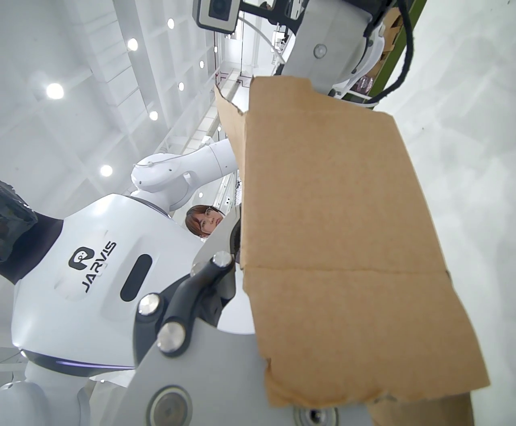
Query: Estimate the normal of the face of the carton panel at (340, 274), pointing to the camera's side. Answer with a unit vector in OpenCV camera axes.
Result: [0.06, -0.47, -0.88]
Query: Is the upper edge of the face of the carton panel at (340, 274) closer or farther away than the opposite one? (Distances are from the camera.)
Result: farther away
